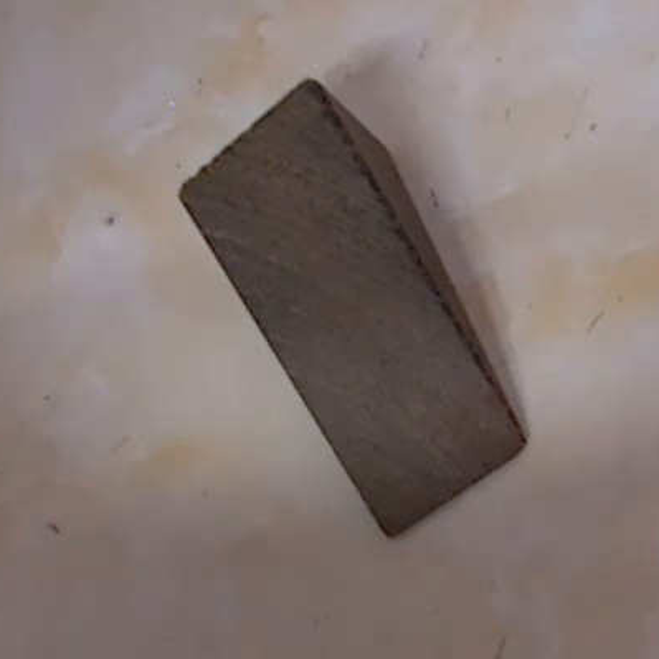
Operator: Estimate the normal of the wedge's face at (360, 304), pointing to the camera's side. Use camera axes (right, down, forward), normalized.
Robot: x=-0.33, y=0.07, z=-0.94
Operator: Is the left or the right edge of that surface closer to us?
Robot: the right edge
